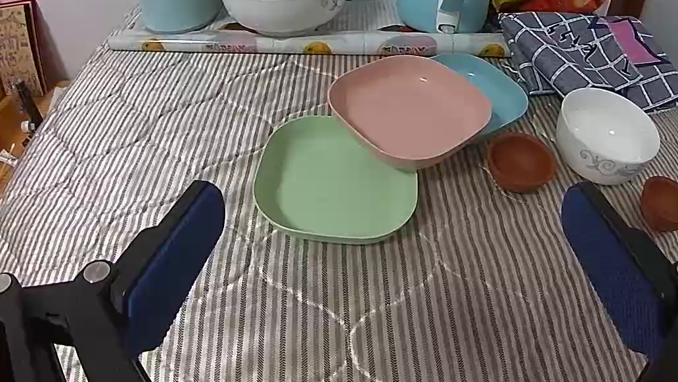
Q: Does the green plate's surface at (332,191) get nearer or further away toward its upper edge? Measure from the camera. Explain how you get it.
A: Normal (right, down, forward): [-0.05, -0.58, -0.82]
Result: further away
